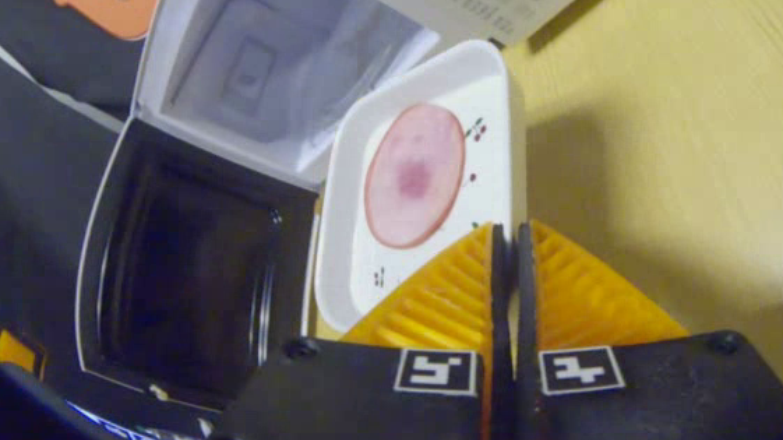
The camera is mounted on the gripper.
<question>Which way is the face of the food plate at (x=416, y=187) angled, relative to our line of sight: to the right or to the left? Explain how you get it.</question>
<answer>Normal (right, down, forward): [-0.82, -0.18, -0.55]
Result: to the left</answer>
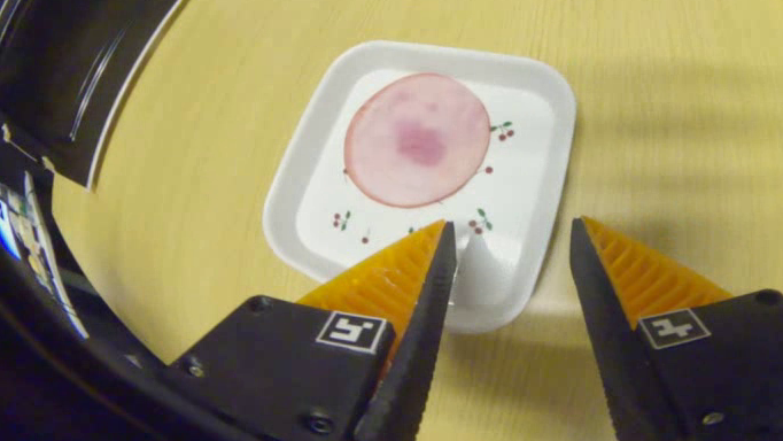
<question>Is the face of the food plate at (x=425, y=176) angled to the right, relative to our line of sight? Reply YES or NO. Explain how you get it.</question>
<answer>Normal (right, down, forward): [-0.41, -0.10, -0.91]
Result: NO</answer>
